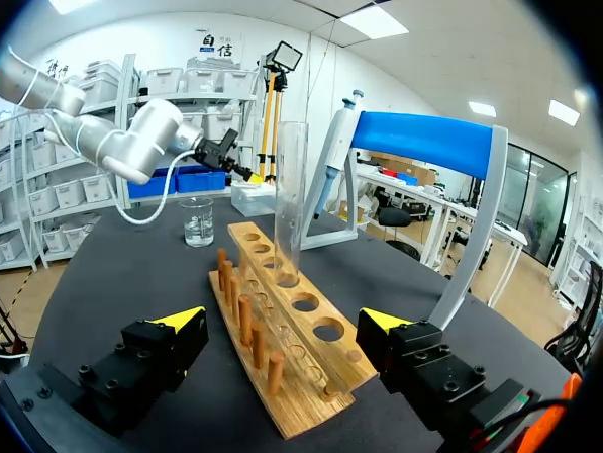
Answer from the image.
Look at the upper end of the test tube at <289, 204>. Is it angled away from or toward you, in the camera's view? Toward
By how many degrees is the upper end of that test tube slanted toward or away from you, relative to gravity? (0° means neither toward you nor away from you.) Away by 1 degree
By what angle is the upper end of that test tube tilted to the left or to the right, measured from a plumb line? Left by 3 degrees
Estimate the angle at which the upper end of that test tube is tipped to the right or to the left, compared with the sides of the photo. Right by 2 degrees
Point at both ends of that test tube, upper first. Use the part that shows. <291, 122> and <286, 286>
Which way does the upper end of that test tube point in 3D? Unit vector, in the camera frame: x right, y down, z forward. [0.05, -0.93, -0.36]
